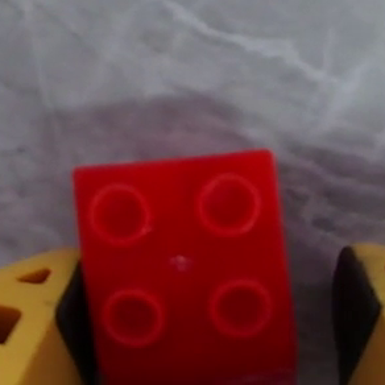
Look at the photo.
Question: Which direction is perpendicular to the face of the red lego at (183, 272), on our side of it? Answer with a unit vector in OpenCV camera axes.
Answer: x=-0.07, y=0.05, z=-1.00

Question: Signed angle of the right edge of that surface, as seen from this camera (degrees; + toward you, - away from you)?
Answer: 5

